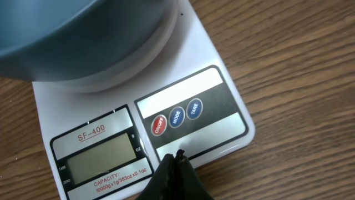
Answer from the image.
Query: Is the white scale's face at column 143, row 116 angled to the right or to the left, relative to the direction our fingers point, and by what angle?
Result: to the left by 7°
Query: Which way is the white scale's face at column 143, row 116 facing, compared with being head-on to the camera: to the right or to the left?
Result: to the left
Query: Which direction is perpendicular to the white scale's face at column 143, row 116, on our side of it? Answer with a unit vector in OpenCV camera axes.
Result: [-0.10, -0.16, -0.98]
